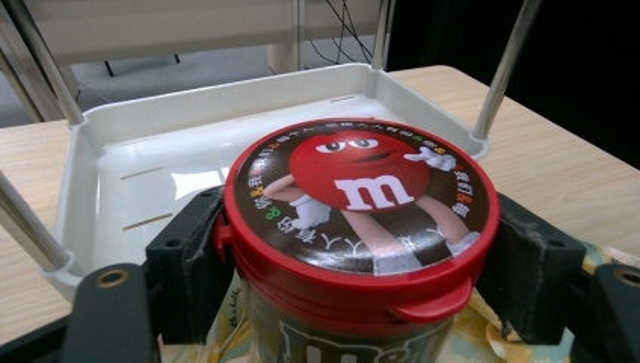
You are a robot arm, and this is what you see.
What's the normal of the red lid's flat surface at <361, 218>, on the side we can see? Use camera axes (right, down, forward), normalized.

(0.02, -0.79, -0.61)

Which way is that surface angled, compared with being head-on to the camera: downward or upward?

Up

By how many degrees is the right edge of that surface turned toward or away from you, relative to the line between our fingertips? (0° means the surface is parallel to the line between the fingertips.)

1 degree away

